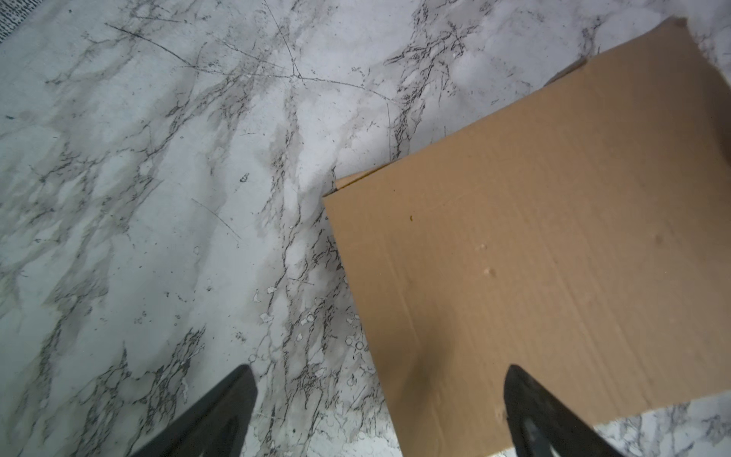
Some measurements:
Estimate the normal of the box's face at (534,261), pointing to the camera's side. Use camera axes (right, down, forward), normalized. (-0.23, -0.23, -0.95)
